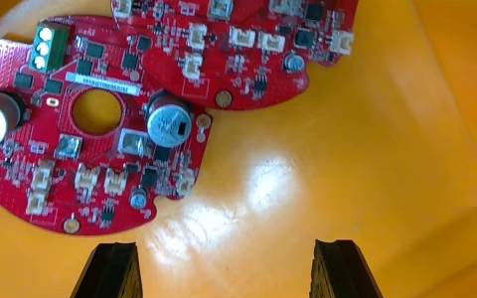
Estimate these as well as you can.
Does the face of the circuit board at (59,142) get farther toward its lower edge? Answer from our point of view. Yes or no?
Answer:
Yes
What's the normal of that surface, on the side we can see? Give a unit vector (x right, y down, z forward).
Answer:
x=0.21, y=0.38, z=-0.90
